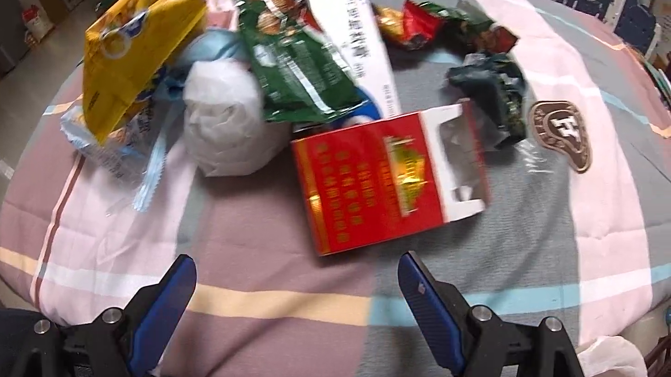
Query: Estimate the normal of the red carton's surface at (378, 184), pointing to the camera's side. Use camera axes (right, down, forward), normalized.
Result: [-0.03, 0.01, -1.00]
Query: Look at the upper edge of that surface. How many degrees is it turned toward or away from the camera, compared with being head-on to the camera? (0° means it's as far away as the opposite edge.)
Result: 0°
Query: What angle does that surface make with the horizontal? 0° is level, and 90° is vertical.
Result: 28°
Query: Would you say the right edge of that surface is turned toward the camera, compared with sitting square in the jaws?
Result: yes
